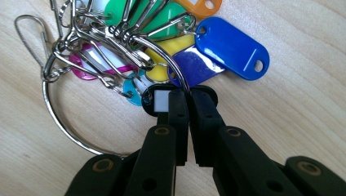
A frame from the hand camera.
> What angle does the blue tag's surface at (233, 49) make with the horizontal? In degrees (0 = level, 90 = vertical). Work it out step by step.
Normal (right, down, forward): (-0.01, 0.22, -0.98)
Up: (0.01, 0.25, -0.97)
Result: 2 degrees
